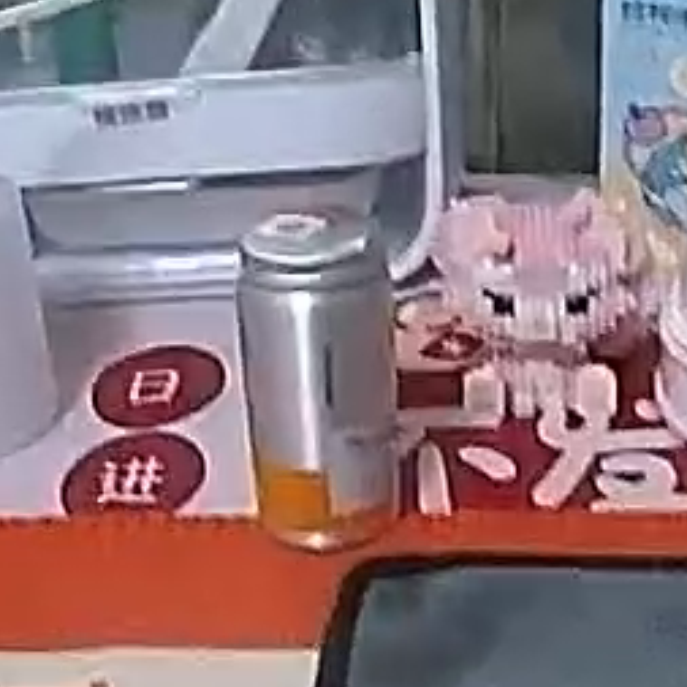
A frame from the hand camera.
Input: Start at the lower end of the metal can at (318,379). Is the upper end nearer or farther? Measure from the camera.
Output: nearer
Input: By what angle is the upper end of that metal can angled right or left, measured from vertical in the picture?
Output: 2 deg left
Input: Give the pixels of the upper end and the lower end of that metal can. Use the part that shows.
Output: (312,210) and (325,548)
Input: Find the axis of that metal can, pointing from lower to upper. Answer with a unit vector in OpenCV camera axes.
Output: (-0.03, -0.91, -0.41)
